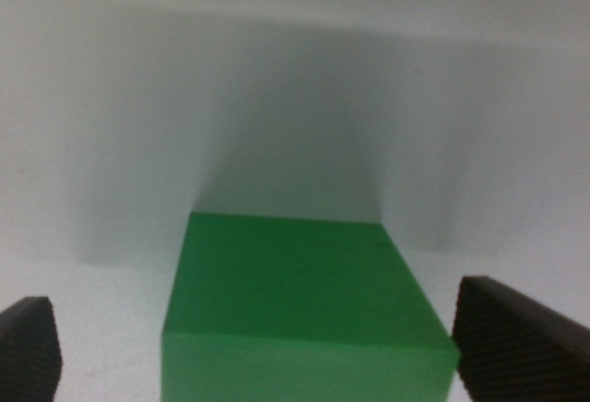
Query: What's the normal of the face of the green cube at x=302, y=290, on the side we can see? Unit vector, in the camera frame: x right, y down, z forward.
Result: (0.11, -0.92, -0.38)
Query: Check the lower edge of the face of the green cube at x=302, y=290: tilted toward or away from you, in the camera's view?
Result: Toward me.
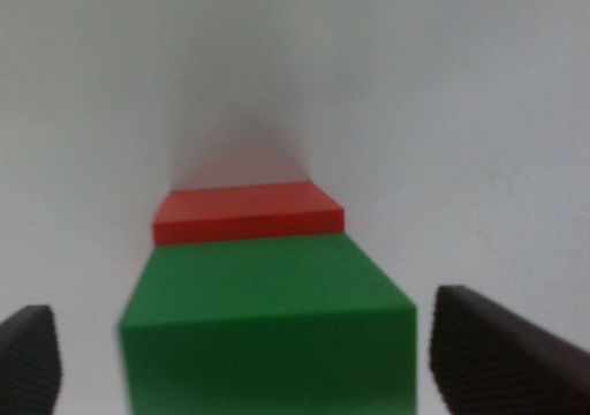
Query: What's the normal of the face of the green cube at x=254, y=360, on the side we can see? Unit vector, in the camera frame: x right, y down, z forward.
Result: (0.17, 0.17, -0.97)
